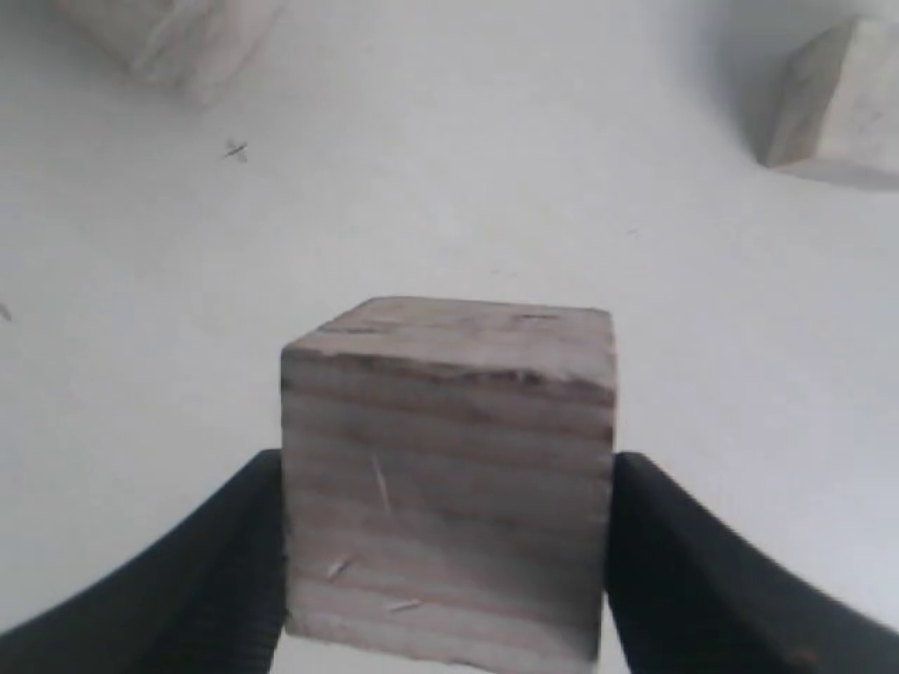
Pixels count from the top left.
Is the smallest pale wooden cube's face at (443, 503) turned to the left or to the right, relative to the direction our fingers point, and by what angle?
To the left by 9°.
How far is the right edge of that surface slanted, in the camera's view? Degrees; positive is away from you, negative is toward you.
-9
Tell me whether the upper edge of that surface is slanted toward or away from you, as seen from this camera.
Toward me.
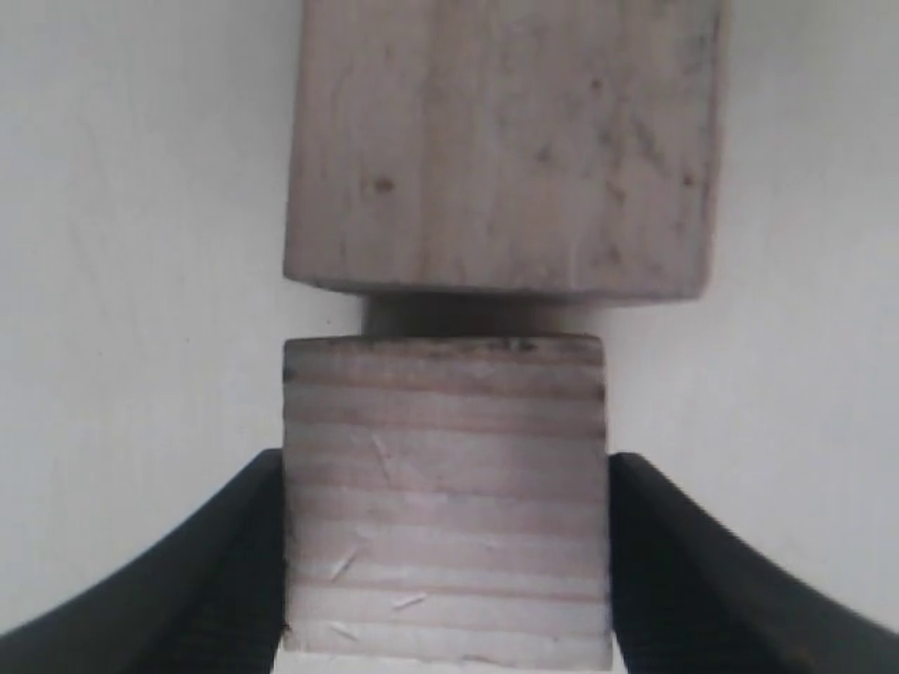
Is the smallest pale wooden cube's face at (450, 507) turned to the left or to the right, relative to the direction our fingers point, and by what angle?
To the left by 5°.
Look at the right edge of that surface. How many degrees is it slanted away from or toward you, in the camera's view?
Toward me by 4°.
